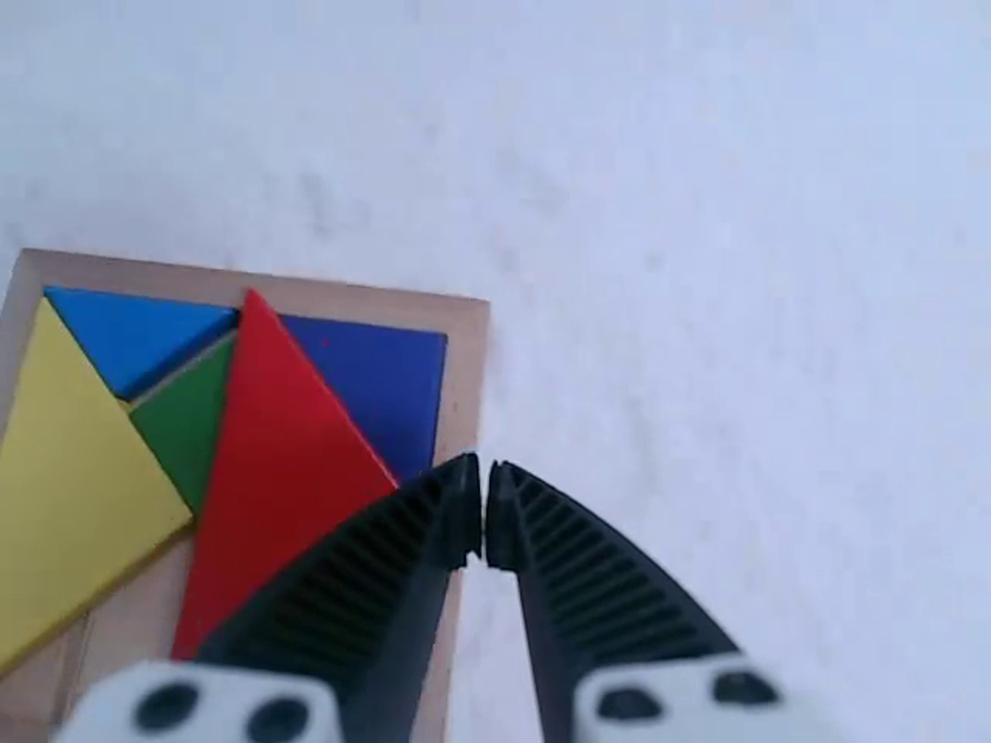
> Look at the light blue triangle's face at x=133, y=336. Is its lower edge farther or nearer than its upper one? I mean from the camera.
Nearer.
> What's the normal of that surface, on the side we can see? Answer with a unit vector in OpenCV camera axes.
x=-0.03, y=-0.24, z=-0.97
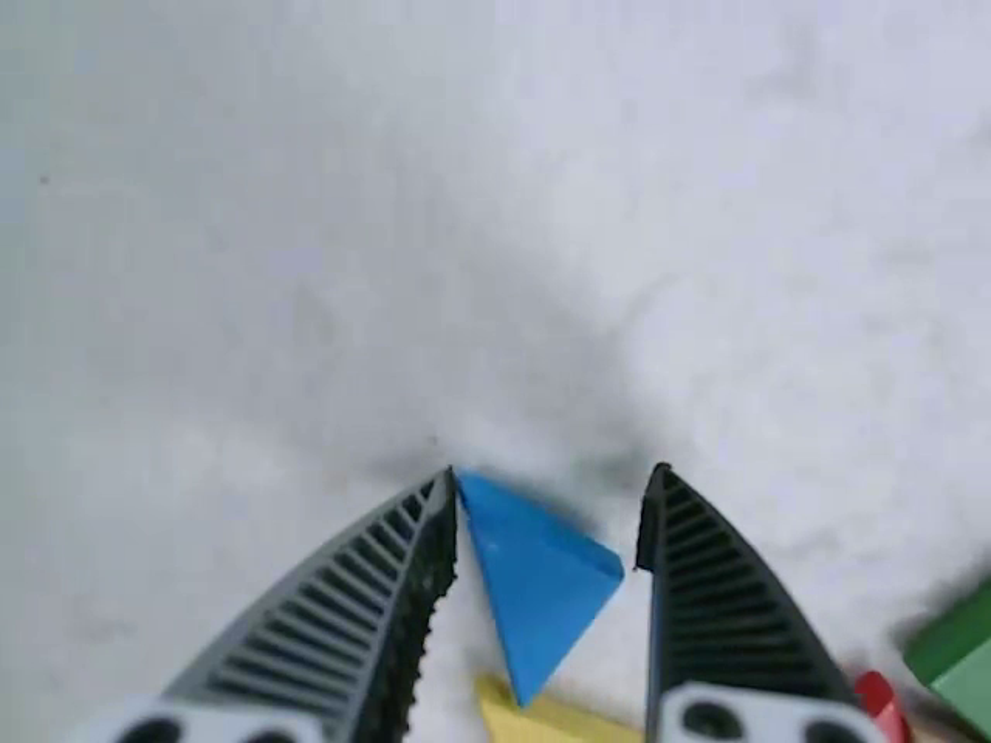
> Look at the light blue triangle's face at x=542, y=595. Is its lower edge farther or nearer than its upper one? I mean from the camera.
Farther.
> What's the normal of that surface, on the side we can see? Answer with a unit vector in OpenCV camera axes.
x=-0.02, y=0.36, z=-0.93
